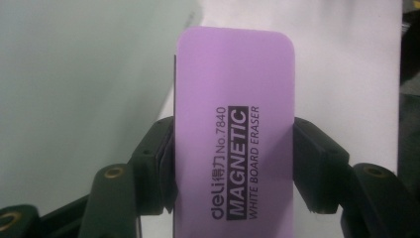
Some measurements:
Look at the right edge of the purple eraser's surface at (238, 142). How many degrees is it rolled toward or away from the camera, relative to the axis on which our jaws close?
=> Away by 6 degrees
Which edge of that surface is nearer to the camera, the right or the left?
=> Left
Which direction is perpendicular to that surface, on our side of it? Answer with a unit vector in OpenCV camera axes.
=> (0.11, -0.03, -0.99)
